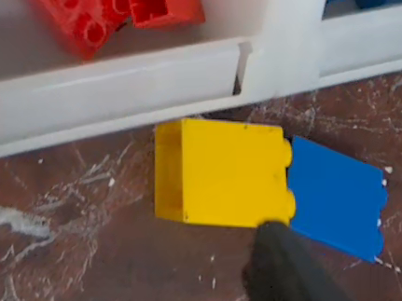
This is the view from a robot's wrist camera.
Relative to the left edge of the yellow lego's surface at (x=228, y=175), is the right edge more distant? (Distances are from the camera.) Yes
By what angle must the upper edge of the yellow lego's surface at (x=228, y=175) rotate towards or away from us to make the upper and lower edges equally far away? Turn it towards us by 2°
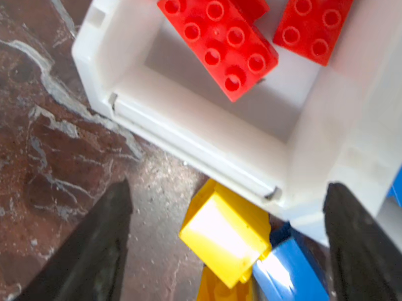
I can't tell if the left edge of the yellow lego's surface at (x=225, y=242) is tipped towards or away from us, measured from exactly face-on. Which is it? Away
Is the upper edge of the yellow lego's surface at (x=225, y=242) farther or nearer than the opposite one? Nearer
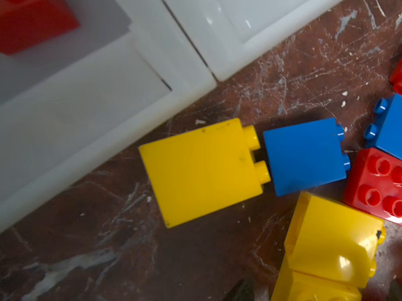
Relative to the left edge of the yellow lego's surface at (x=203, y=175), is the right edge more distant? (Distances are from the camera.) No
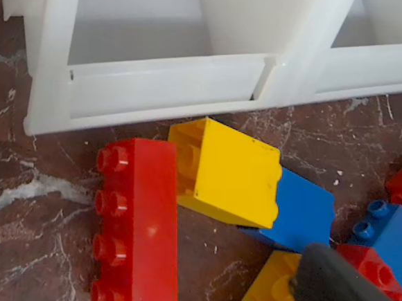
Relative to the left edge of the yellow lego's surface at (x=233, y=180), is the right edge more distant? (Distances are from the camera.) Yes
